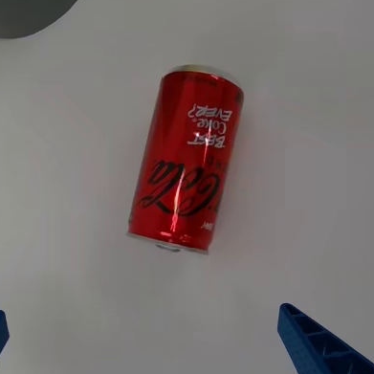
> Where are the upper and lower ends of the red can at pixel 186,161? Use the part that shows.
206,67 and 167,248
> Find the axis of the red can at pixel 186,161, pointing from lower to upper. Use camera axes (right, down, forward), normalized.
[0.21, -0.97, 0.11]
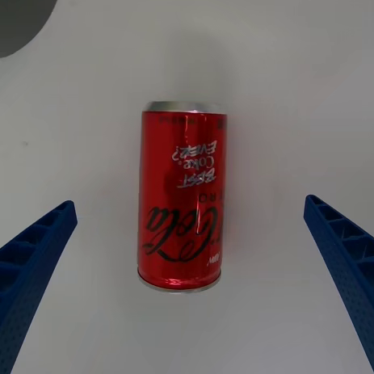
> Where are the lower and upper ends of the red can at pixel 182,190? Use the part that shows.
178,289 and 185,102
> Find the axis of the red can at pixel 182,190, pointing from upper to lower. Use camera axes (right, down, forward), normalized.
[-0.04, 0.98, 0.21]
